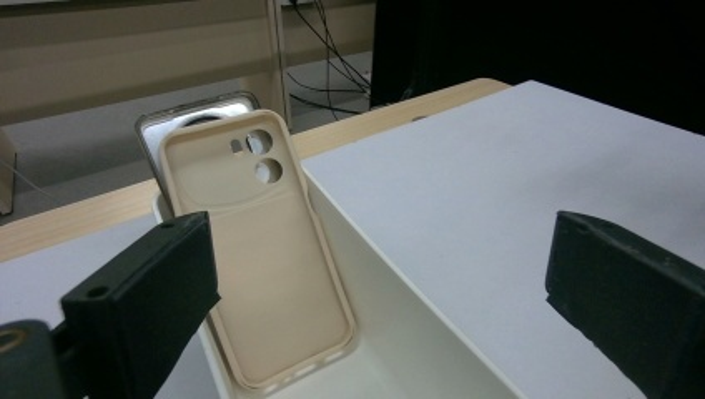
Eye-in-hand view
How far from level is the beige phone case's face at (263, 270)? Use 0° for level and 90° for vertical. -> 42 degrees.
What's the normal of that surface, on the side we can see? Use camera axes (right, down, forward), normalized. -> [0.29, -0.19, -0.94]
